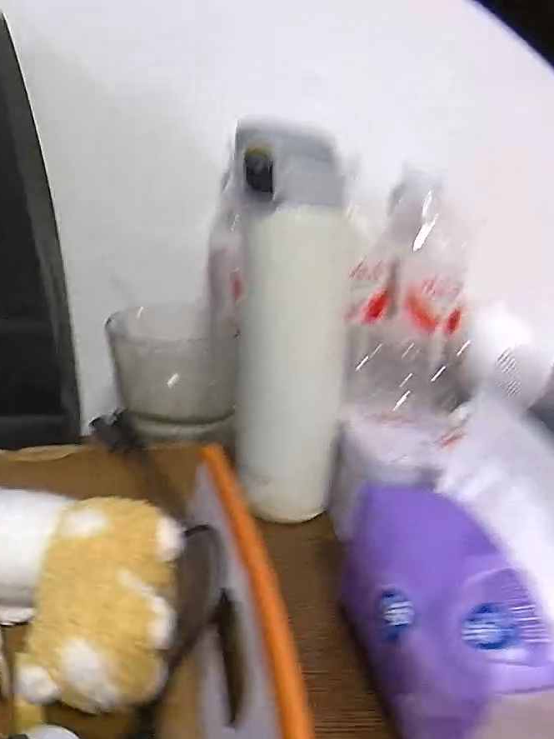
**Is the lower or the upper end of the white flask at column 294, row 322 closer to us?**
Upper.

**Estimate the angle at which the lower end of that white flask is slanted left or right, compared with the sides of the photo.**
3 degrees left.

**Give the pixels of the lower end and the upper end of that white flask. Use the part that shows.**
column 270, row 521 and column 290, row 124

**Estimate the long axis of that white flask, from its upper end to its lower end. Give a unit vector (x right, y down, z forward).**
x=-0.12, y=0.92, z=0.37

